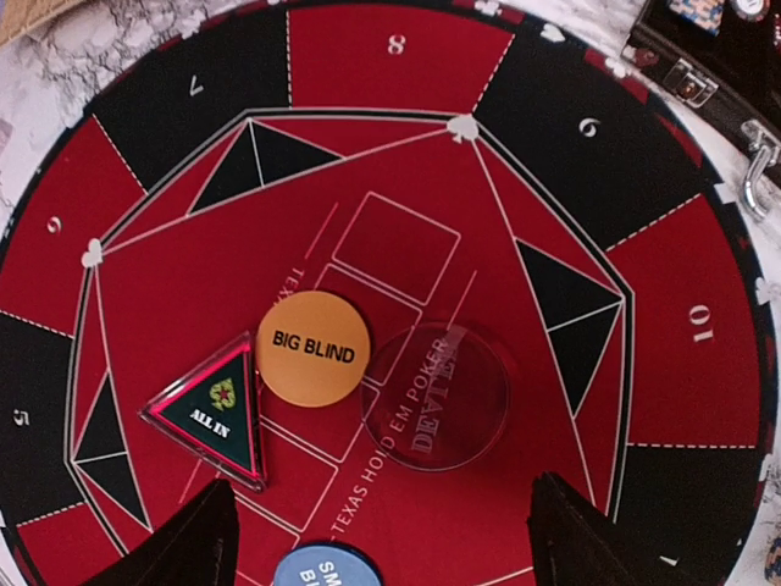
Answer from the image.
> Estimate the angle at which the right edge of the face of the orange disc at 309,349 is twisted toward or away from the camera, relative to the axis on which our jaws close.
toward by 3°
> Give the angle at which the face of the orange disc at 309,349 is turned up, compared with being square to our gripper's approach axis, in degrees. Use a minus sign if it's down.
37
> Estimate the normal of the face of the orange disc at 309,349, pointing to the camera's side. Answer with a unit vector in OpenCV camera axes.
x=-0.03, y=-0.19, z=-0.98
